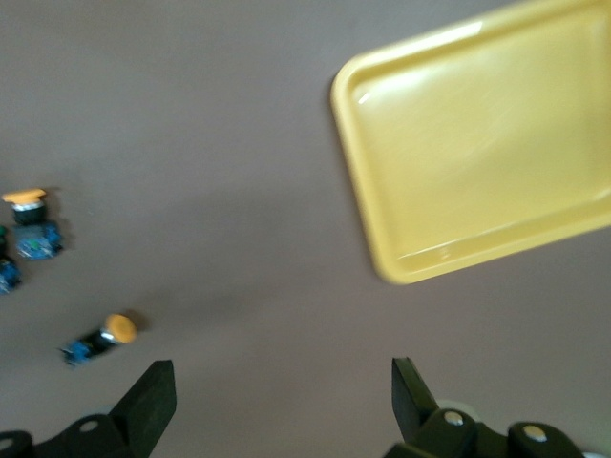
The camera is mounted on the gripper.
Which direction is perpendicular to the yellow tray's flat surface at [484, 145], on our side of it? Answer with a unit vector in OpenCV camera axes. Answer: (0.02, 0.25, -0.97)
